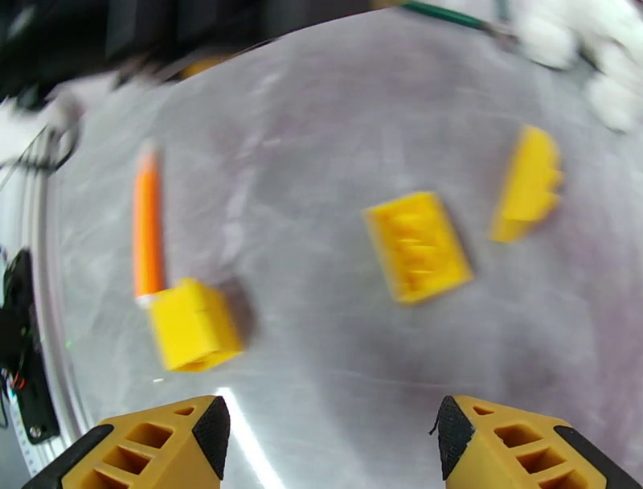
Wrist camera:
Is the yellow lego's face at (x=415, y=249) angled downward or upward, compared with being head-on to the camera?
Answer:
Up.
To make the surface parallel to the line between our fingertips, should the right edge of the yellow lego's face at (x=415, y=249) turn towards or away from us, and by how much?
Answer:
Turn it away from us by 10 degrees.
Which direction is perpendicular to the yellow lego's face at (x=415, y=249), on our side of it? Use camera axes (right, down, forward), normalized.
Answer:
[-0.20, -0.32, -0.93]
